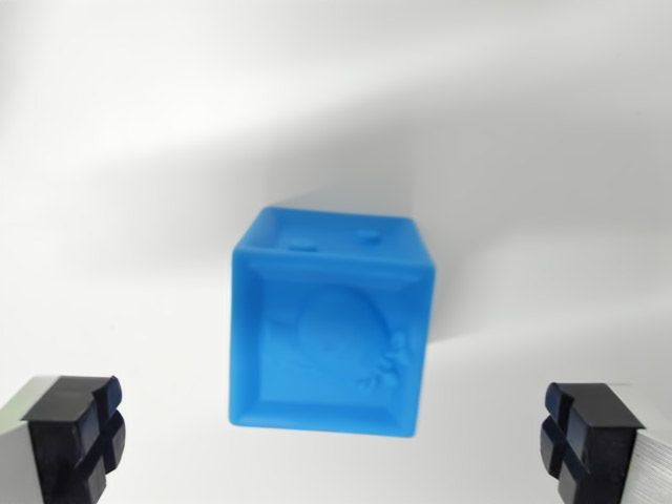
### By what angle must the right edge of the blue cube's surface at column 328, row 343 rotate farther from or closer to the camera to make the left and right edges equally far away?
Turn it 2 degrees farther from the camera

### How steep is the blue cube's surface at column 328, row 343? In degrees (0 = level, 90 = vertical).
1 degree

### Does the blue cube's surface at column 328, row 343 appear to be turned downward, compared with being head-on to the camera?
Yes

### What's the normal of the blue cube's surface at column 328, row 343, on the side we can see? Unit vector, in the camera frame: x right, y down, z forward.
(-0.02, 0.28, -0.96)

